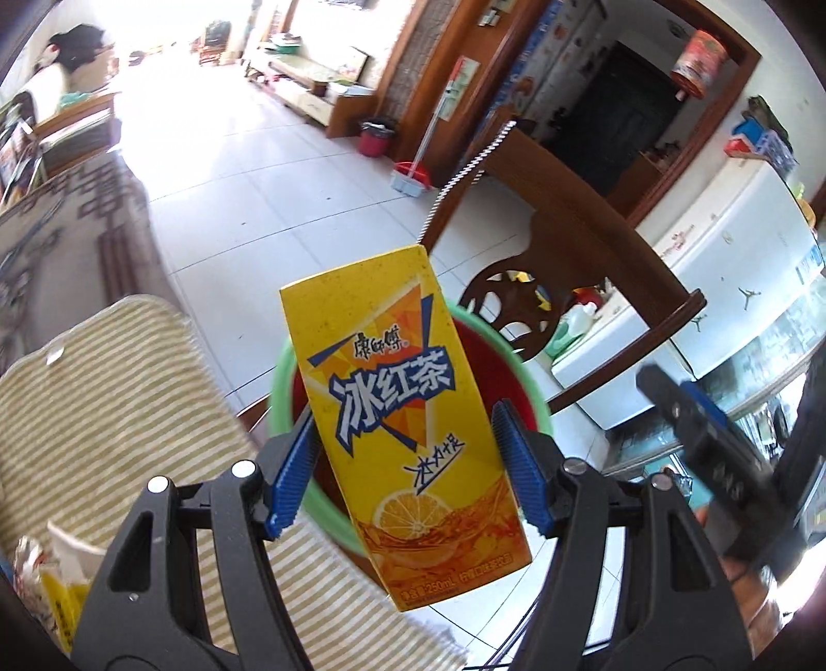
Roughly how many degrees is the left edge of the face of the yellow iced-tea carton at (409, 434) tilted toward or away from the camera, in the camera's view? 4 degrees toward
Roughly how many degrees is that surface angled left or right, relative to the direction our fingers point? 4 degrees right
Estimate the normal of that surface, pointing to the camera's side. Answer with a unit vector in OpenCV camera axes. x=0.09, y=-0.18, z=-0.98
